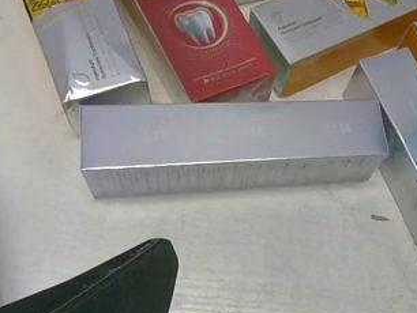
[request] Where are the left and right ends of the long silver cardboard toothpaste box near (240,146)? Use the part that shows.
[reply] (80,155) and (387,139)
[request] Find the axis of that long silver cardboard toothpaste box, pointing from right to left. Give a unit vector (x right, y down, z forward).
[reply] (-1.00, 0.06, -0.05)
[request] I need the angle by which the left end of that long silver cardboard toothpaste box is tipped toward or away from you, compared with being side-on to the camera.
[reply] 7 deg toward me.
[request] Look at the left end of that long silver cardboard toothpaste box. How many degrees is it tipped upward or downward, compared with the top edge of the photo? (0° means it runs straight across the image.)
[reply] 3 deg downward.
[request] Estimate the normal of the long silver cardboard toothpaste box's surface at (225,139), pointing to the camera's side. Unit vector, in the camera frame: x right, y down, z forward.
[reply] (0.03, -0.39, -0.92)
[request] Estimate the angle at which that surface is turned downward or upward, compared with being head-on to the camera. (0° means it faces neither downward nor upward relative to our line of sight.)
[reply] 25 deg upward.
